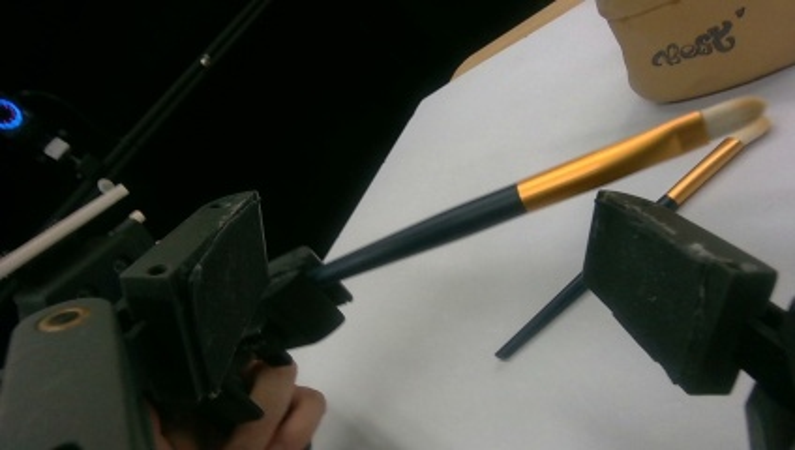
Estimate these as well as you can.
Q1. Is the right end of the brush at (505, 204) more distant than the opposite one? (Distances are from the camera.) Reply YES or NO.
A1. NO

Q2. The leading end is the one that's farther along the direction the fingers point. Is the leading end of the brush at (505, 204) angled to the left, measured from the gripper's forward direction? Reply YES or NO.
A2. YES

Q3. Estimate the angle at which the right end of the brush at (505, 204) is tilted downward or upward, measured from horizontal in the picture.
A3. 21° up

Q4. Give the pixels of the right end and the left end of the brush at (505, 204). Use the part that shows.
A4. (764, 103) and (309, 280)

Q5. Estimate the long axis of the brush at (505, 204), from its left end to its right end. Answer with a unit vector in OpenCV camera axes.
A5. (0.78, -0.33, -0.54)

